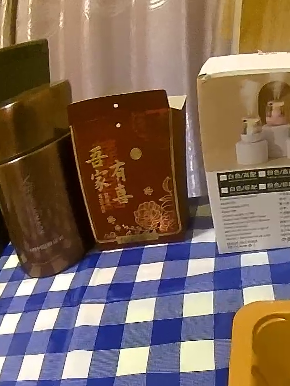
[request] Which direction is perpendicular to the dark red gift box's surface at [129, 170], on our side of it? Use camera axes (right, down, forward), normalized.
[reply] x=-0.20, y=0.43, z=-0.88
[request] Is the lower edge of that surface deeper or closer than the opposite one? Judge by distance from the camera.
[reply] deeper
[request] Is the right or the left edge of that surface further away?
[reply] left
